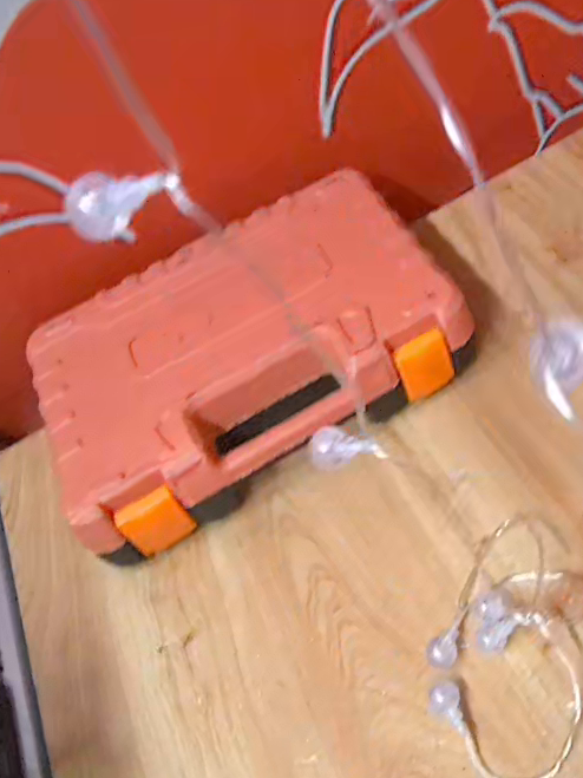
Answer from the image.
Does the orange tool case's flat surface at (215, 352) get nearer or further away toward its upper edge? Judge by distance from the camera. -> further away
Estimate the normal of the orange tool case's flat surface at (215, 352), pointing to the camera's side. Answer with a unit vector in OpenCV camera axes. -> [-0.36, -0.63, -0.69]
